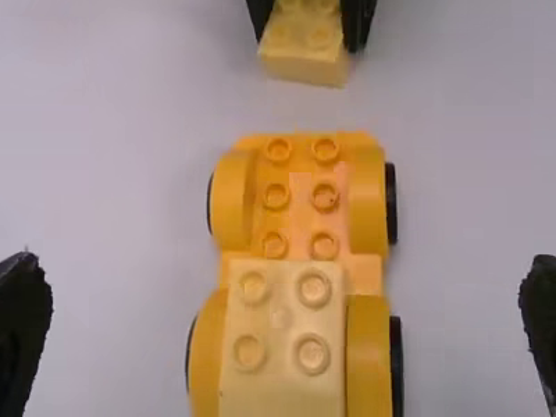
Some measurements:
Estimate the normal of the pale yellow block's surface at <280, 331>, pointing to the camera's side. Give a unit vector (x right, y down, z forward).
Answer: [-0.20, -0.20, -0.96]
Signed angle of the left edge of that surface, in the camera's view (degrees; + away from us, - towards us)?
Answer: 12
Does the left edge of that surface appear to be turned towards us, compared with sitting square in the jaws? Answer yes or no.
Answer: no
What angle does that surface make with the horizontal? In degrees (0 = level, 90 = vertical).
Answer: 6 deg
